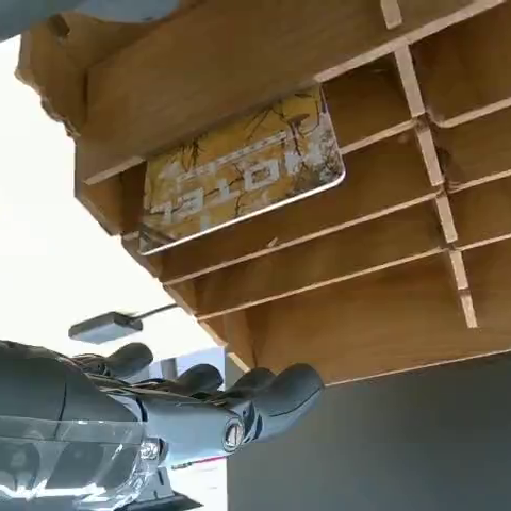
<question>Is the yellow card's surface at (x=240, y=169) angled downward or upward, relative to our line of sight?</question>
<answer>upward</answer>
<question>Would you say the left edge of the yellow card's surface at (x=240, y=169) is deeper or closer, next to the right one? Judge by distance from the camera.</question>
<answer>deeper</answer>
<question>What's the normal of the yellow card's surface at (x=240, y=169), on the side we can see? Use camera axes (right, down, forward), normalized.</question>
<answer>x=-0.41, y=-0.55, z=-0.73</answer>
